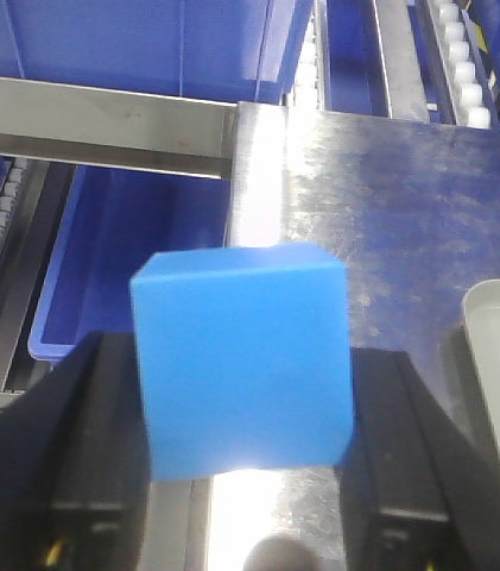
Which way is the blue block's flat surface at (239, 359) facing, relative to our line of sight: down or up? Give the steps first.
Normal (right, down, forward): x=0.06, y=0.44, z=-0.90
Result: Down
